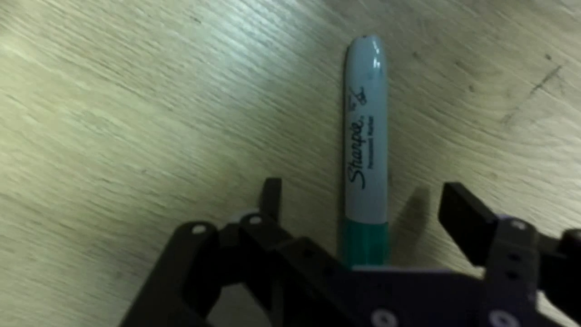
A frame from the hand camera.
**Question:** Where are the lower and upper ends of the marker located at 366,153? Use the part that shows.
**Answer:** 365,267 and 367,35

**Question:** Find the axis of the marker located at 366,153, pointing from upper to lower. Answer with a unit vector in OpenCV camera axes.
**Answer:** [0.01, 0.99, 0.10]

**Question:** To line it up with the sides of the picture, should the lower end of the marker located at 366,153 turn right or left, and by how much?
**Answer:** Turn it right by 1 deg.

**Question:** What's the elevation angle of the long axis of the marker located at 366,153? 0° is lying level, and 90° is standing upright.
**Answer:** 1 deg.

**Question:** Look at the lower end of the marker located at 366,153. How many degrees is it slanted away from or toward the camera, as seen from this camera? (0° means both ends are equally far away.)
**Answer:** Away from the camera by 5 deg.

